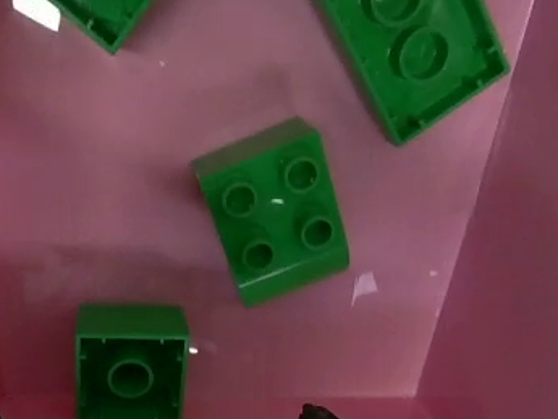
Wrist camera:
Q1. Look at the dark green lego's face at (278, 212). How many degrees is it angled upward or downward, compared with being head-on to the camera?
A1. 14° down

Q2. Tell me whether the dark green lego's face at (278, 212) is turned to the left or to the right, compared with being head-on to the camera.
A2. Right

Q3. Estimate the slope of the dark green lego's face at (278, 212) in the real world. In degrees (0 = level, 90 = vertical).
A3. 4°

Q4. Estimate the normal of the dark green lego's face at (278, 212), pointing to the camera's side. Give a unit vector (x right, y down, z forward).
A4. x=0.21, y=0.24, z=-0.95

